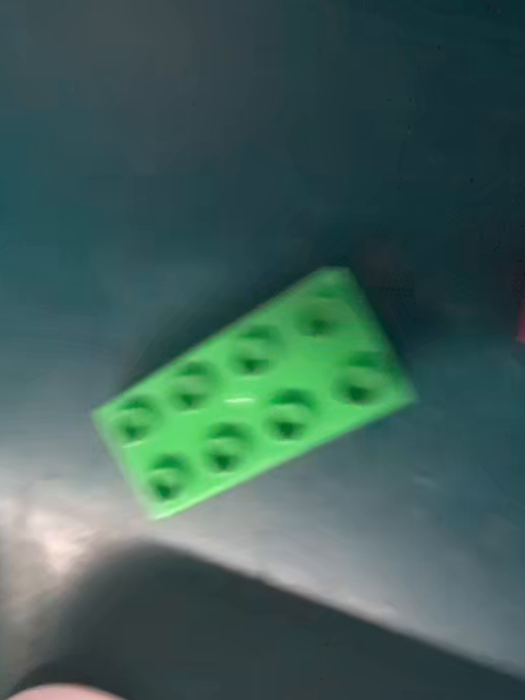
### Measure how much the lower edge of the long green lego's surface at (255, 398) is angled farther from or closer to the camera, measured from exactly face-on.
farther by 13 deg

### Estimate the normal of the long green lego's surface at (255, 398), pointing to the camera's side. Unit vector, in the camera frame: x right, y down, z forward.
(-0.06, 0.16, -0.99)

